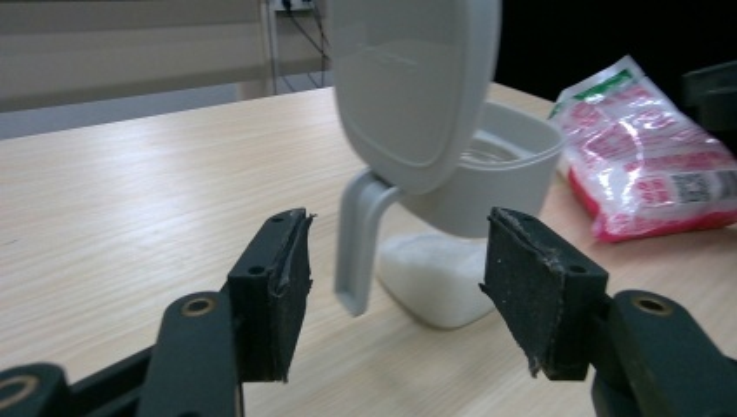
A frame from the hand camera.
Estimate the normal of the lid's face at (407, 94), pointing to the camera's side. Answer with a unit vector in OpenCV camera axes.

[-0.82, 0.34, -0.47]

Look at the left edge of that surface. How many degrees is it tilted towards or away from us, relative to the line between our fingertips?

55 deg away.

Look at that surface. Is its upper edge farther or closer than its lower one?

Closer.

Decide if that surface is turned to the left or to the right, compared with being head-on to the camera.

Left.

